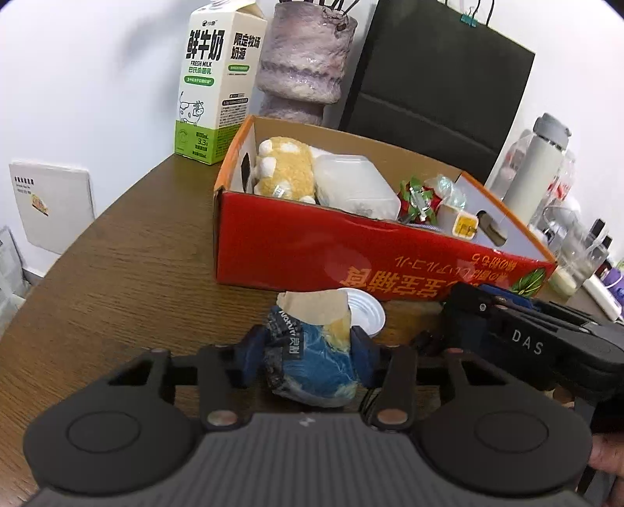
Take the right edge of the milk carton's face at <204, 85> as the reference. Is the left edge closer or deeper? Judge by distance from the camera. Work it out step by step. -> Normal (right, down, forward): (-0.36, 0.49, -0.79)
Result: Deeper.
